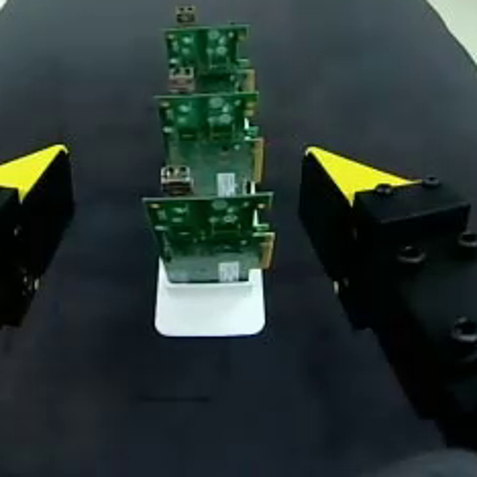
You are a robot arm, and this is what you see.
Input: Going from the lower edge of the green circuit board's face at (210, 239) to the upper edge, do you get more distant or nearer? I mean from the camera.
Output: Nearer
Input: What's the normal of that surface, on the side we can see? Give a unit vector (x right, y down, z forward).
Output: (0.08, 0.88, -0.48)
